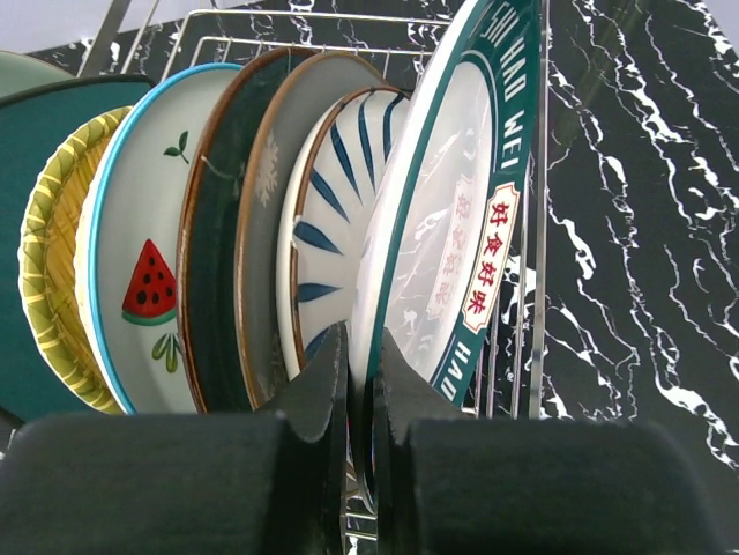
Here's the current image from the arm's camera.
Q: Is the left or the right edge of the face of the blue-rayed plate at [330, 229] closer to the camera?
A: left
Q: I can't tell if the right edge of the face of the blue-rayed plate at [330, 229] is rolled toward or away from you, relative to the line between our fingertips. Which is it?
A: away
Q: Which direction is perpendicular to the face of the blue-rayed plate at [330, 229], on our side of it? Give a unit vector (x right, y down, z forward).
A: [0.89, -0.02, -0.46]
